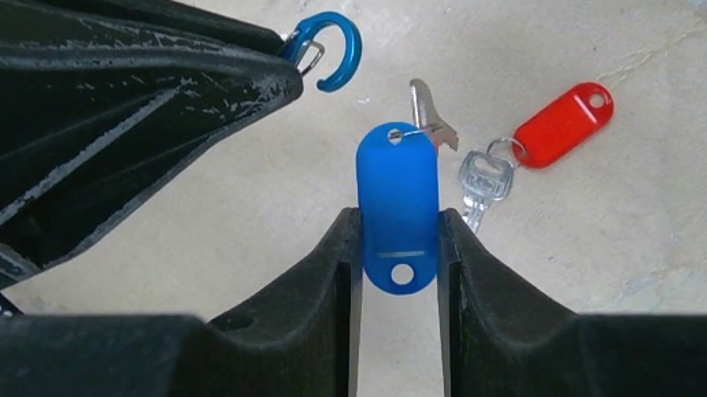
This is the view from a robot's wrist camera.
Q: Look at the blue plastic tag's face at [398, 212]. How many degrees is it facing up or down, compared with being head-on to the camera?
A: 15 degrees down
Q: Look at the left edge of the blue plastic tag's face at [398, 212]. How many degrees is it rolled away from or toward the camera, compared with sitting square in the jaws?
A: 2 degrees toward the camera
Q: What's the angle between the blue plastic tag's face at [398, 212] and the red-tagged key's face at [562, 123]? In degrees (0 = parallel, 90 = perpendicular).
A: 20 degrees
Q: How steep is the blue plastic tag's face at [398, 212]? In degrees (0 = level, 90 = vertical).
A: 18 degrees
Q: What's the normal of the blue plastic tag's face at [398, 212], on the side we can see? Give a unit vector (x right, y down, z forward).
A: (-0.06, 0.23, -0.97)
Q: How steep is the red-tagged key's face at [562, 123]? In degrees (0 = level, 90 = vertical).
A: 5 degrees
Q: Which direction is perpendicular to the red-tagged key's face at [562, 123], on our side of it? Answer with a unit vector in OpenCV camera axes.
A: (-0.36, 0.08, -0.93)
